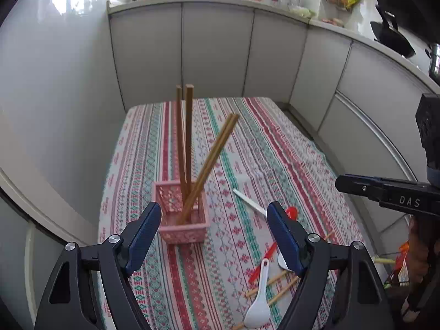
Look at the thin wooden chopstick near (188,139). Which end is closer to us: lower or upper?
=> upper
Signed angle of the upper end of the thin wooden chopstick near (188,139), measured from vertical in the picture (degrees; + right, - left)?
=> 1
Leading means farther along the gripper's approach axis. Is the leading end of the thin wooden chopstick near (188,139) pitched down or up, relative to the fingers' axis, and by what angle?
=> 70° down
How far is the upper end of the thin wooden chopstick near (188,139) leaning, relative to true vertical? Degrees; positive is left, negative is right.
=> -3
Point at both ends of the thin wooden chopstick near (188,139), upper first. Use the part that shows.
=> (190,84) and (188,194)
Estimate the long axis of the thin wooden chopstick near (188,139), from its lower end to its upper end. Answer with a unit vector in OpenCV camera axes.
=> x=0.10, y=-0.79, z=-0.60
